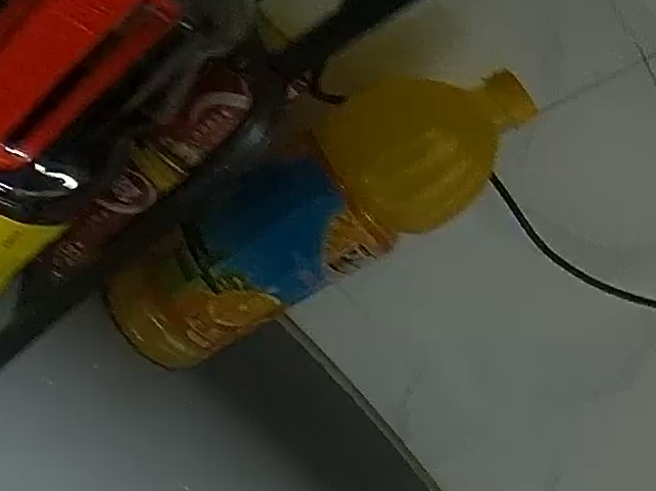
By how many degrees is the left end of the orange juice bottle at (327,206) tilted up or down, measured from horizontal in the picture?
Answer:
Down by 33°.
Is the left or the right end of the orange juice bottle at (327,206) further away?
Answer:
The left end.
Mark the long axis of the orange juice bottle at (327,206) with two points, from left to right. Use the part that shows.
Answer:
(131,343) and (522,84)
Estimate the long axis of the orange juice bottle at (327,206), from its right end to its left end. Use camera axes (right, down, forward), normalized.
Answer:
x=-0.81, y=0.56, z=0.16
